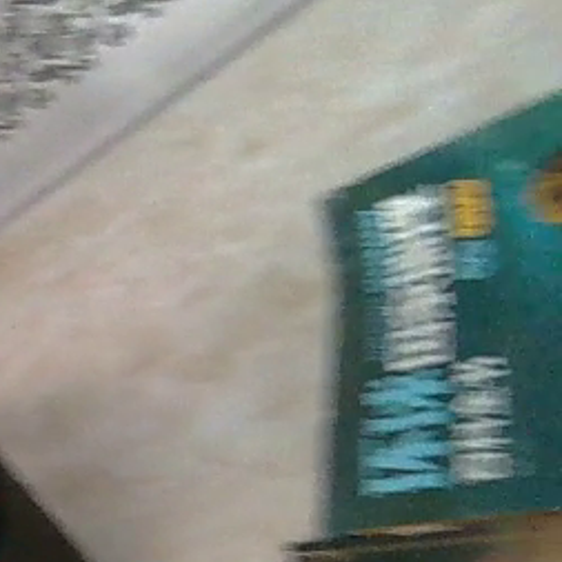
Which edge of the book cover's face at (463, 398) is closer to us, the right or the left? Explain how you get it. Normal (right, down, forward): [-0.46, -0.56, -0.69]
Result: right
